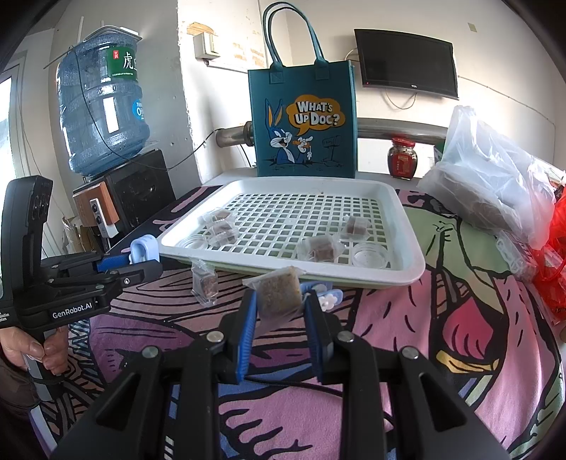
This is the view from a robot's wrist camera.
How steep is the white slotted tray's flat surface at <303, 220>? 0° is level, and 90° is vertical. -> 0°
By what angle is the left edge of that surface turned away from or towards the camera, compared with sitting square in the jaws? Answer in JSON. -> {"direction": "away", "degrees": 6}
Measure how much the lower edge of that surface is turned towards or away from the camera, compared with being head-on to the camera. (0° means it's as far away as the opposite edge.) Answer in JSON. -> {"direction": "towards", "degrees": 61}
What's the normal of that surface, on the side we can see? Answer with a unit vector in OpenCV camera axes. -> (-0.10, -0.86, -0.51)
